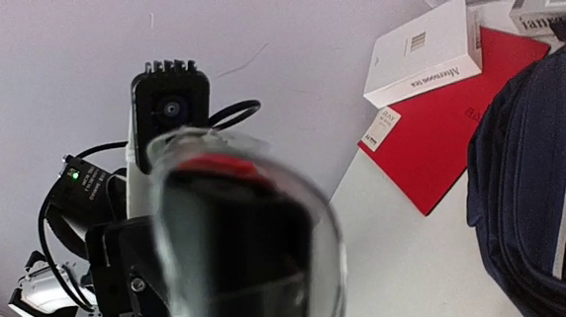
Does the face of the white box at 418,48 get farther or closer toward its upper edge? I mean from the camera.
farther
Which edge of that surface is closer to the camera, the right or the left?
right
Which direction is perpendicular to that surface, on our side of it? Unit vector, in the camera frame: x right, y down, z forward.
(-0.80, -0.45, -0.39)
